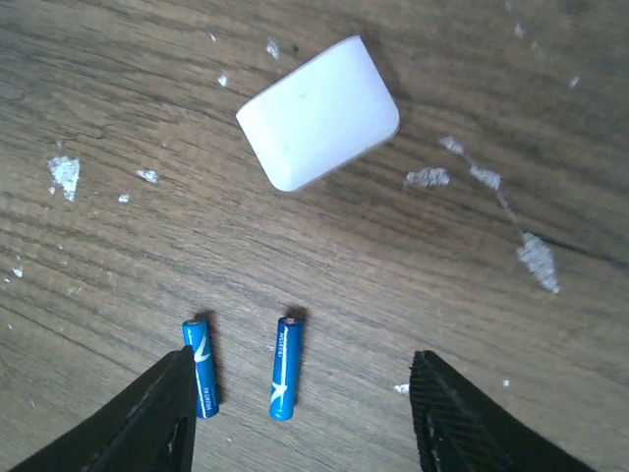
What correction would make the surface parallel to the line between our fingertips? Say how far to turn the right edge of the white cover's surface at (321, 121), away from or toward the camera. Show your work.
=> Normal (right, down, forward): x=-0.16, y=0.21, z=-0.96
Line between the fingertips: x=1.00, y=0.00, z=-0.01
Result: turn it 9 deg away from the camera
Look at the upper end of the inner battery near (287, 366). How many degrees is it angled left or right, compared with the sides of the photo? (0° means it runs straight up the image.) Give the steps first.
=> Ends: upper (292, 316); lower (280, 420)
Result: 7 deg right
